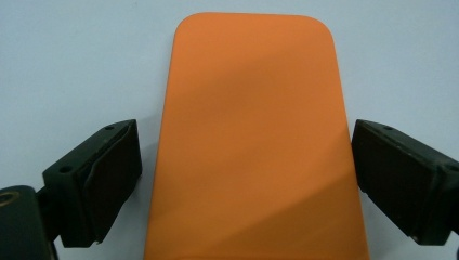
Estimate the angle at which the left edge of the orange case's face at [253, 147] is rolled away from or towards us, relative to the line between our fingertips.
Towards by 1 degree

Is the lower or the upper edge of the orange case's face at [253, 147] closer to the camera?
Lower

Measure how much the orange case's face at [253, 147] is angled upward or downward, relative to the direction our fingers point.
Up by 38 degrees

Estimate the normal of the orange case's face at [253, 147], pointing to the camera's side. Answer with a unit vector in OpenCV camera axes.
(0.01, -0.34, -0.94)

